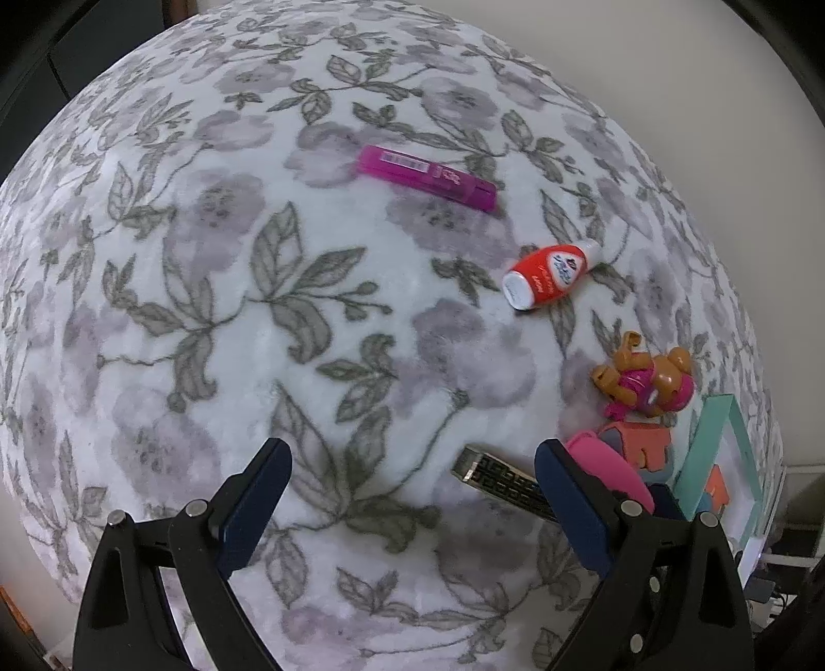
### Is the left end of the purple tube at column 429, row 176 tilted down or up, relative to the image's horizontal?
Up.

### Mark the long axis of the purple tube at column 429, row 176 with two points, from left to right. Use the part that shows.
column 359, row 157 and column 497, row 202

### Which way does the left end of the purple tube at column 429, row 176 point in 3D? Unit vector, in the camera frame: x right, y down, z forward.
(-0.95, -0.28, -0.14)

